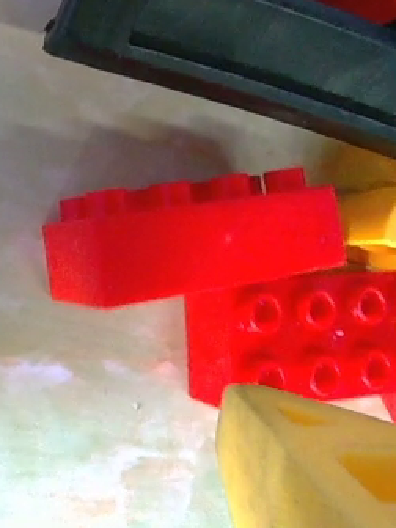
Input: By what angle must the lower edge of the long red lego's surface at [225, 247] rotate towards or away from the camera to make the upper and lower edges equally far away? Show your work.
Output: Normal (right, down, forward): (0.49, 0.03, -0.87)
Result: 0 degrees
